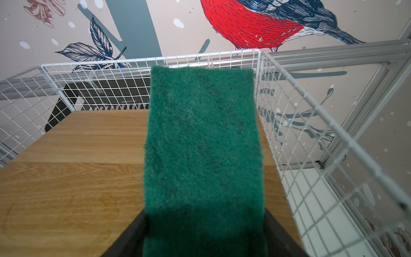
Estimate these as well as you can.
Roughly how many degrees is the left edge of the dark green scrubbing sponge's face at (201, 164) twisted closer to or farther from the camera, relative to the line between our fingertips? Closer by 3°.
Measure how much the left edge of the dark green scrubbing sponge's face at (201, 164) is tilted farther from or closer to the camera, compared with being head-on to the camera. Closer by 2°.
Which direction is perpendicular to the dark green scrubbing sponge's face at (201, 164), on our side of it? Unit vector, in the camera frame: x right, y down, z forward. x=0.06, y=-0.17, z=-0.98
